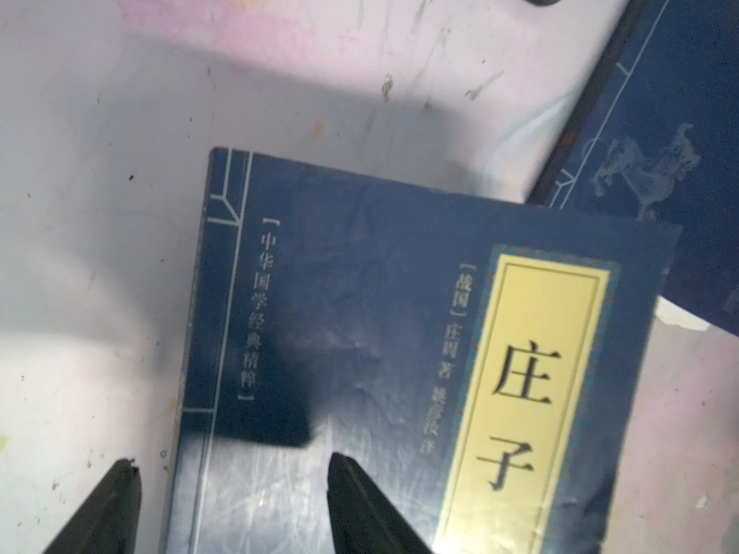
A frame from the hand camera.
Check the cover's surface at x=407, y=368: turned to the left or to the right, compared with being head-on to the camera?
to the right
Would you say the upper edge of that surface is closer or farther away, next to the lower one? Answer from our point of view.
closer
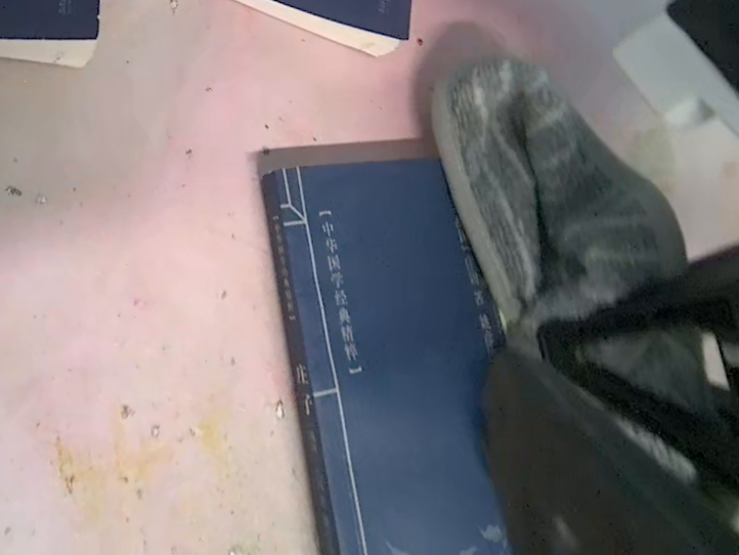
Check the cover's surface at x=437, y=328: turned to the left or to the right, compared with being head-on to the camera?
to the right
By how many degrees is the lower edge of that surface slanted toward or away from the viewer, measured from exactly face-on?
0°
